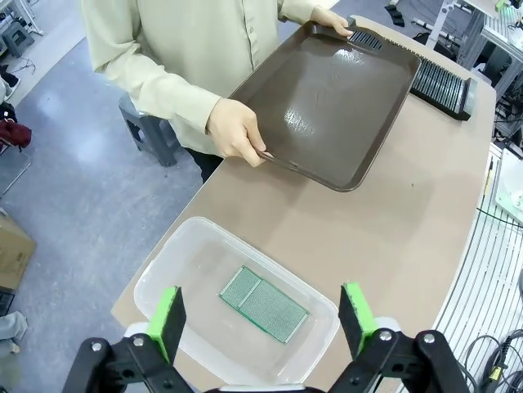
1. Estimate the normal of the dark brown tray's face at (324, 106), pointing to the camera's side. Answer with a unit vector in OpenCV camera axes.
[-0.14, -0.42, -0.90]
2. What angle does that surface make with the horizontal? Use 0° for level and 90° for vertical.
6°.
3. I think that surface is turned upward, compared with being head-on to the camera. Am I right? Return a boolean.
True
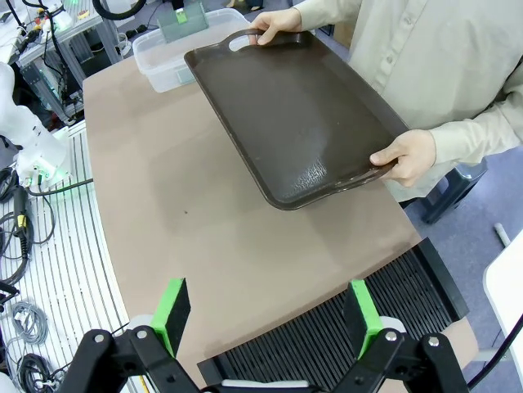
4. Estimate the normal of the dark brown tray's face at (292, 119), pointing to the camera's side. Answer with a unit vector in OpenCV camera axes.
[0.03, -0.46, -0.89]
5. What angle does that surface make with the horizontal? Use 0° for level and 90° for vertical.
4°.
